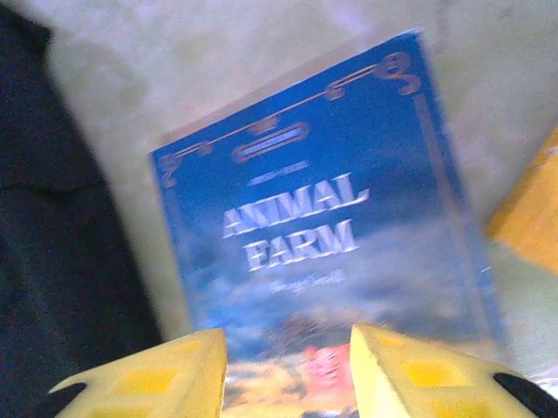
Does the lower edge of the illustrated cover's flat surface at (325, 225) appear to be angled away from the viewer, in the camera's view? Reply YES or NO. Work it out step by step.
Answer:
Normal (right, down, forward): x=-0.43, y=0.10, z=-0.90
Result: YES
